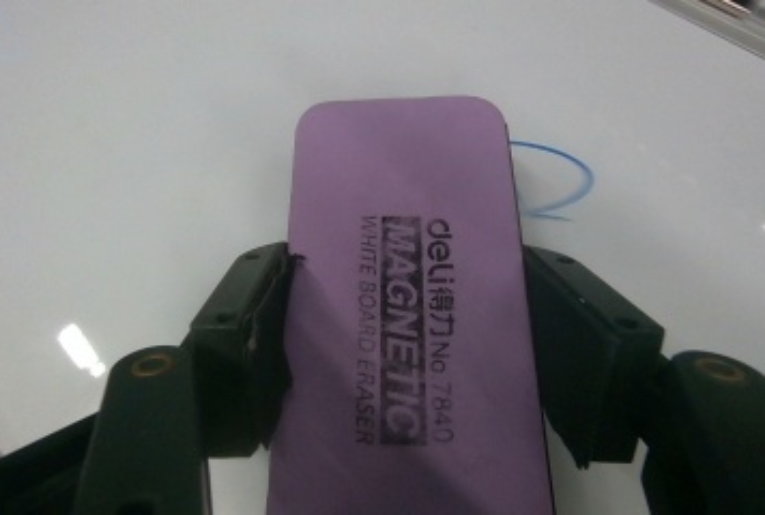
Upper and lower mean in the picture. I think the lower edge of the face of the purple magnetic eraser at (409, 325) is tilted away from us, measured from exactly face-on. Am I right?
no
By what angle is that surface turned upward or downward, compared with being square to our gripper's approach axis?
up by 37°
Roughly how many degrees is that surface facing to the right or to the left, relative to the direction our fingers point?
left by 7°
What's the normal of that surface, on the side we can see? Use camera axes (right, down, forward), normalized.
x=-0.03, y=-0.32, z=-0.95
